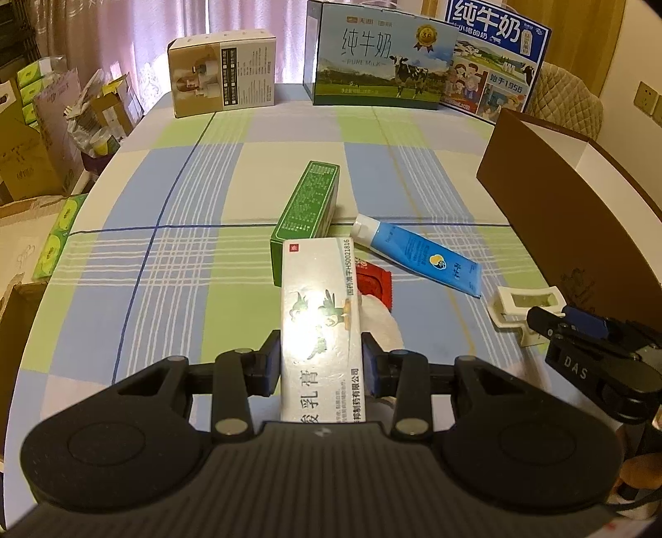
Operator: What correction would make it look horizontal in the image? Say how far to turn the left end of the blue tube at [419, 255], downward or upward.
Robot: turn it 24 degrees down
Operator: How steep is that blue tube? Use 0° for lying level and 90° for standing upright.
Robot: 10 degrees
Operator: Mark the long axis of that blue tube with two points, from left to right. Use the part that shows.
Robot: [352, 226] and [485, 285]
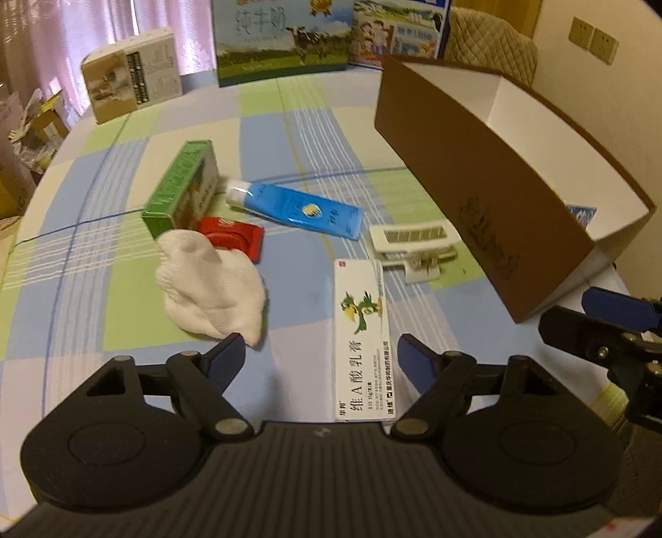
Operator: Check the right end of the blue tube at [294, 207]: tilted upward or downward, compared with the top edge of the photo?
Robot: down
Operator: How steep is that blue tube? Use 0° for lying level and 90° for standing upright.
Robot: 10 degrees
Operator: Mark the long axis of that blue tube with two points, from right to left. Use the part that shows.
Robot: [362, 226] and [226, 190]
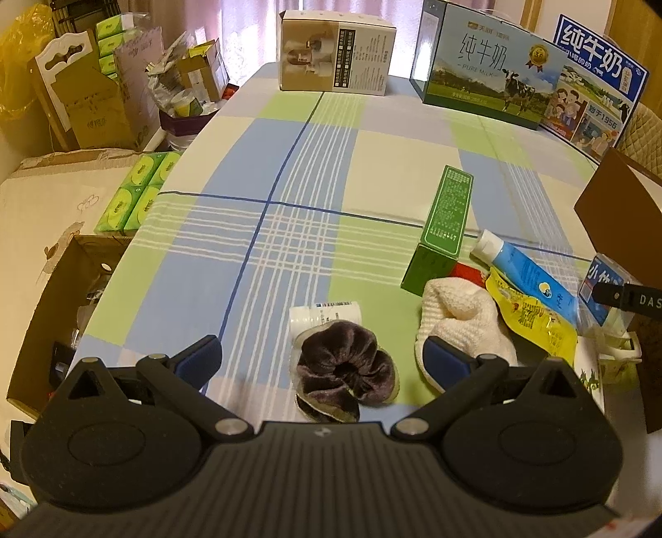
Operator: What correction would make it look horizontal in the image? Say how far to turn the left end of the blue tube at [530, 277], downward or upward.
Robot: turn it 37 degrees down
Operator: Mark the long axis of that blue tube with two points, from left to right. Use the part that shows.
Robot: [477, 239] and [581, 317]
